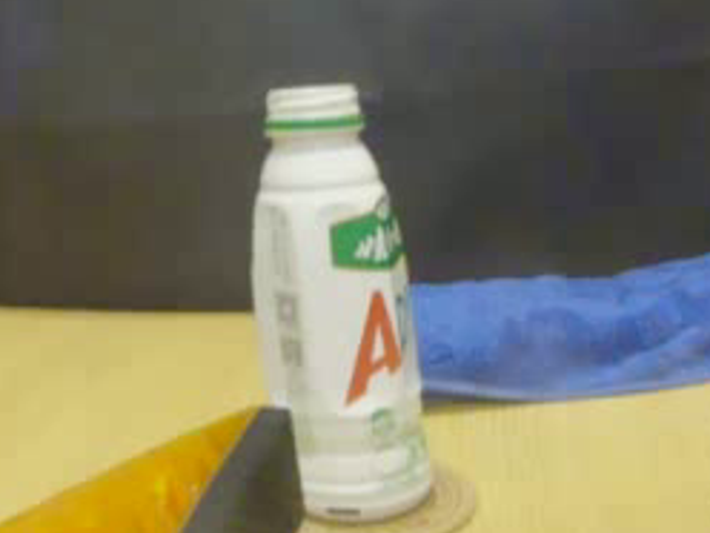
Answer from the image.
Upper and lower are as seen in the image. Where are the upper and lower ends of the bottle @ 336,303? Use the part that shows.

307,85 and 374,520

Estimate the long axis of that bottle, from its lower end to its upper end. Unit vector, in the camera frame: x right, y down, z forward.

[-0.11, -0.96, -0.24]

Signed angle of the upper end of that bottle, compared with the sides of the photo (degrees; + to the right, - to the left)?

-9

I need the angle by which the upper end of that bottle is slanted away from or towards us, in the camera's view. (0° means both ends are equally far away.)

Towards by 18 deg

